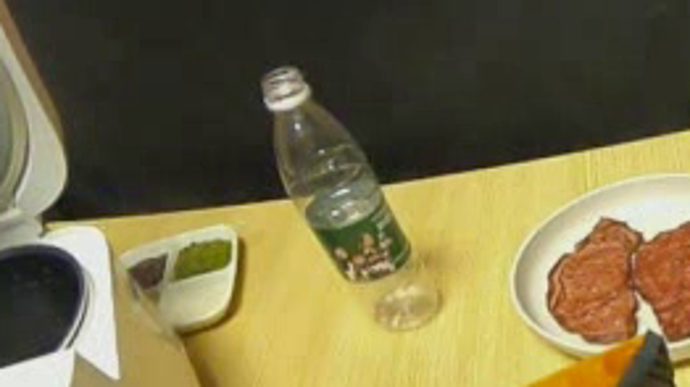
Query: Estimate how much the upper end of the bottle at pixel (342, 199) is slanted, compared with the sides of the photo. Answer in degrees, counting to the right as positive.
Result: -30
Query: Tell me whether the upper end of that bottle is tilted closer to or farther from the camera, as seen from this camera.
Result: closer
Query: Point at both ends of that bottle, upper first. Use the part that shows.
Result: (276, 69) and (420, 323)
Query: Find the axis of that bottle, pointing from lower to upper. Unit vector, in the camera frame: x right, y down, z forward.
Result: x=-0.41, y=-0.84, z=-0.36
